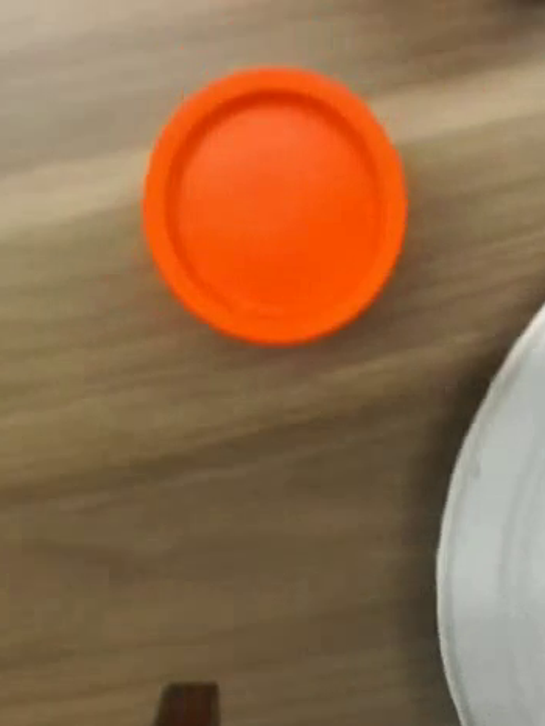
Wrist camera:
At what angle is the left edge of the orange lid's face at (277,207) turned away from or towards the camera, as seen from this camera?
away from the camera by 1 degree

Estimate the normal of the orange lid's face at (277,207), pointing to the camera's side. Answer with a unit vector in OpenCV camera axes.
[-0.02, 0.13, -0.99]

